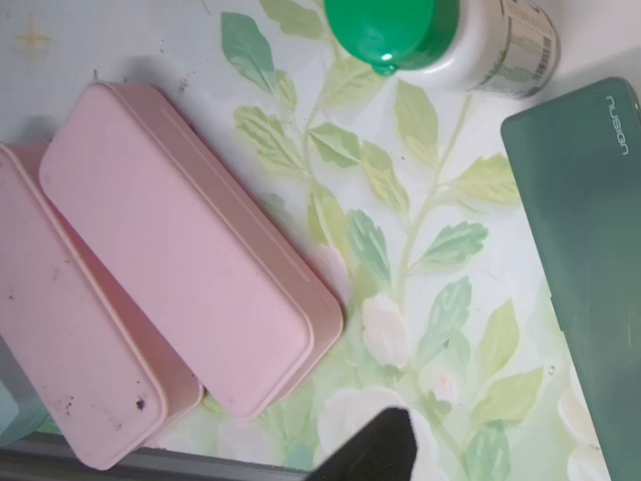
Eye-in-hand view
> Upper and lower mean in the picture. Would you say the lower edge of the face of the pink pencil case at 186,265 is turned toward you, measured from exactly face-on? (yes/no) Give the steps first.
Normal (right, down, forward): x=-0.68, y=0.23, z=-0.69
Result: no
